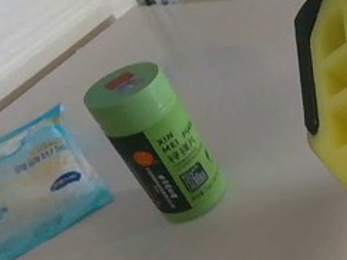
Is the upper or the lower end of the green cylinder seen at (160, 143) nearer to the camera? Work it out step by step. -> Ends: lower (201, 214); upper (118, 69)
Axis, upper to lower (right, down, forward): [0.41, 0.79, 0.45]
Result: the upper end
